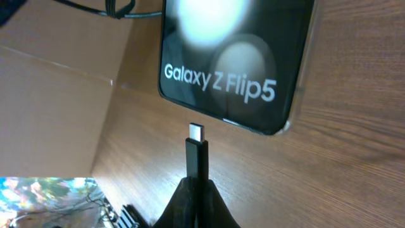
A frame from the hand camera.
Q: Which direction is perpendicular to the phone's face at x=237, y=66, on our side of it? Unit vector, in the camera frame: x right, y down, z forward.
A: (-0.63, 0.07, -0.78)
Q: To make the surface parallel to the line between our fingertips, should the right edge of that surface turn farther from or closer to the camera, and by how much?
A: turn it farther from the camera by 39°
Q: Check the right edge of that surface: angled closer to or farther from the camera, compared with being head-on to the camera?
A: closer
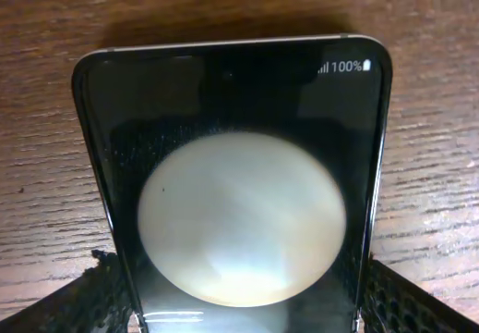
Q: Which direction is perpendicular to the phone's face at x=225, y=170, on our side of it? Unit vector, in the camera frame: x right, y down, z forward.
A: (-0.03, 0.27, -0.96)
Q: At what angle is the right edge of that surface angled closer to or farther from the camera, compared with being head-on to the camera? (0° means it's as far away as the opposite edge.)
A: closer by 5°
